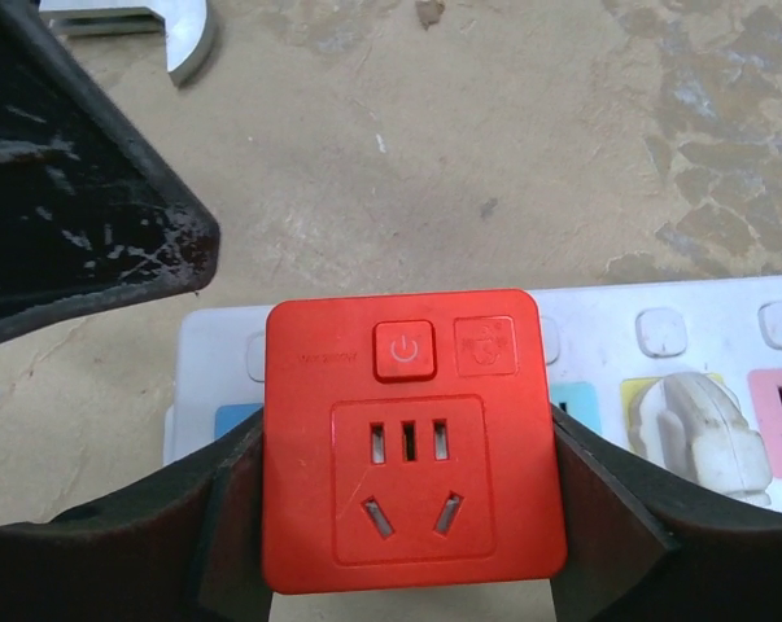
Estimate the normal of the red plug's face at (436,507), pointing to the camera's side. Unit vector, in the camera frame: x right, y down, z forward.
(-0.04, -0.33, -0.94)
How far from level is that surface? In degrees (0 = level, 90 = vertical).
1 degree
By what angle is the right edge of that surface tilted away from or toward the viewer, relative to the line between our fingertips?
0 degrees
